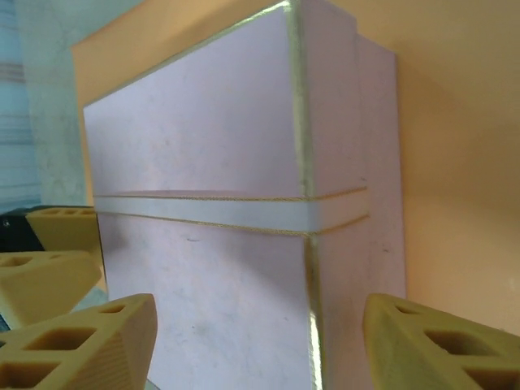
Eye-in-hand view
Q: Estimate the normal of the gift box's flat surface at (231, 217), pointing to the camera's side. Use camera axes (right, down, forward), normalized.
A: (-0.67, 0.13, -0.73)
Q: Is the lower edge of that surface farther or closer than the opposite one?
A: Farther.
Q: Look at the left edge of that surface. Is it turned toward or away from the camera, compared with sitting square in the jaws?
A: Away.
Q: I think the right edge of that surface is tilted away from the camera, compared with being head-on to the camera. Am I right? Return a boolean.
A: False
